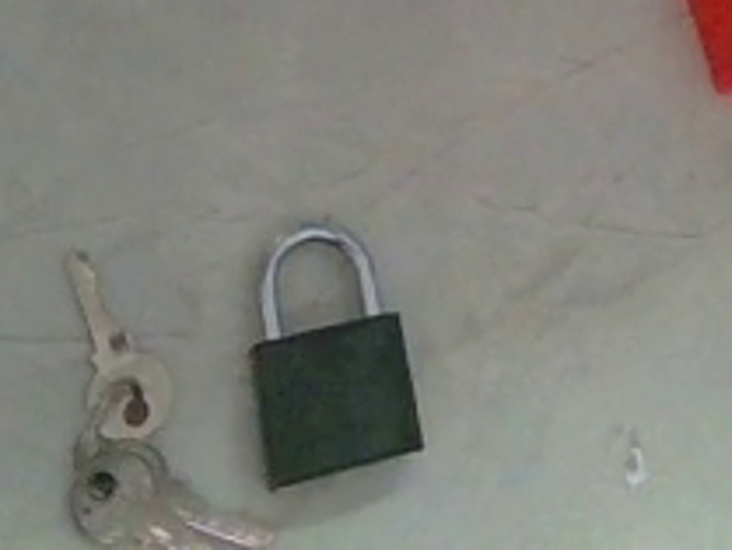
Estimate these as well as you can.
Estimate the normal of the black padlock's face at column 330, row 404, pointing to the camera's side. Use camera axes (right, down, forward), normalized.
(0.22, -0.11, -0.97)
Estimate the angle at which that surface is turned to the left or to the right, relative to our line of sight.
12 degrees right
